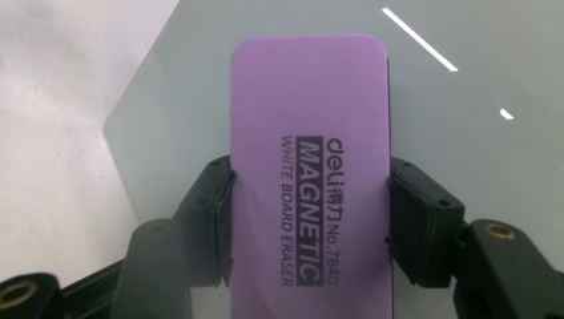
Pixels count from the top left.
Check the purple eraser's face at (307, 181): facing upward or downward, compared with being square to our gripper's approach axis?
upward
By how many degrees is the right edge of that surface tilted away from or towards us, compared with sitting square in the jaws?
towards us by 7 degrees
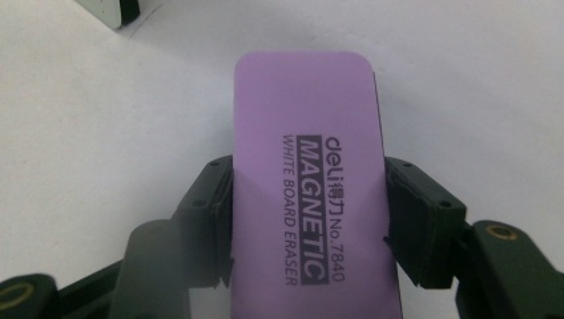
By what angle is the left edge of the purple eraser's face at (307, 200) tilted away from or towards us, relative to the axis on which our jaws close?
0 degrees
